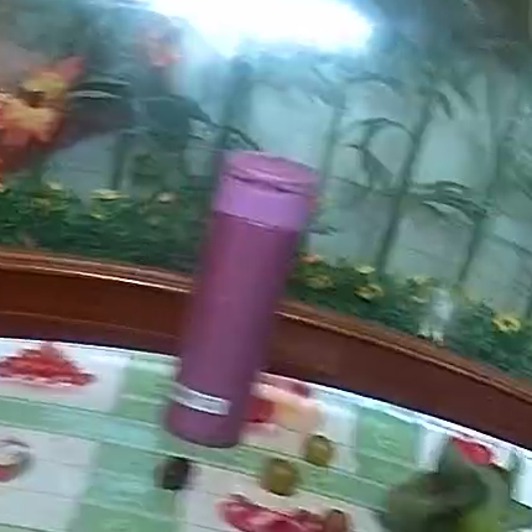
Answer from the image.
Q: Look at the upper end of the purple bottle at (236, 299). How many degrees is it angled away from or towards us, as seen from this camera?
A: 11° towards us
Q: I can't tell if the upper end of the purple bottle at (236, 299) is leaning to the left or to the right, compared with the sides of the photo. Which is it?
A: to the right
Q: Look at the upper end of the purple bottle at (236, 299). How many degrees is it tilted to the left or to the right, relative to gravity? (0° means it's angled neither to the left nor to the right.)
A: 0°
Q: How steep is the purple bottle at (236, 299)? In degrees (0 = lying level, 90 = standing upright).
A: 89°
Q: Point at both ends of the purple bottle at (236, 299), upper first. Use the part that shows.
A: (277, 155) and (197, 446)
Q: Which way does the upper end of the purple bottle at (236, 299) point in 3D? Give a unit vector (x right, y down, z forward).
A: (0.27, -0.96, -0.12)
